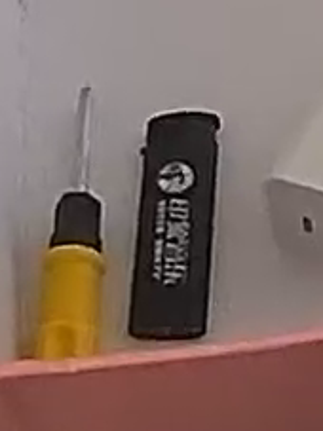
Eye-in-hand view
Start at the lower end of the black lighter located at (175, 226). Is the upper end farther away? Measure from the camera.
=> yes
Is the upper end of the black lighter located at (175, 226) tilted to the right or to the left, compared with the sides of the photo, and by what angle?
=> 4 degrees right
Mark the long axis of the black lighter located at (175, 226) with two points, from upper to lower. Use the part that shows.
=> (184, 109) and (167, 342)
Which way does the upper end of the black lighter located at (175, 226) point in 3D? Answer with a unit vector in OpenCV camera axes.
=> [0.07, -0.84, 0.53]
